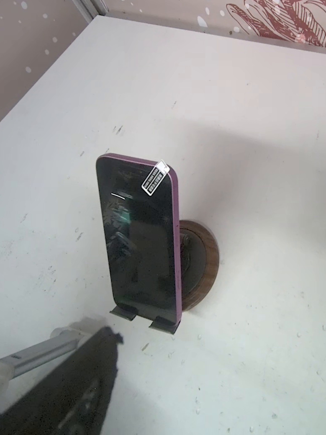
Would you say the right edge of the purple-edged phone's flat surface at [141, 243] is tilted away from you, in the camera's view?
no
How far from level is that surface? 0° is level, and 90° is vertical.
47 degrees
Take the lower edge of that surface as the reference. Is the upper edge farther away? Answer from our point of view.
no
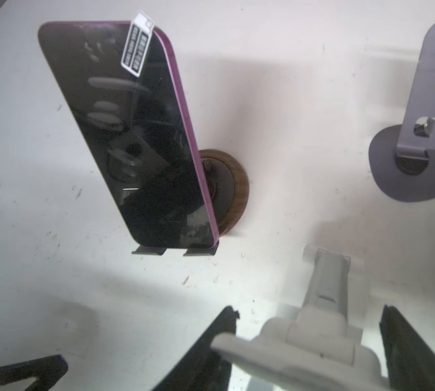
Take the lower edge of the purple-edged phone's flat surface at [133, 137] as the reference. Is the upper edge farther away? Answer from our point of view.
no
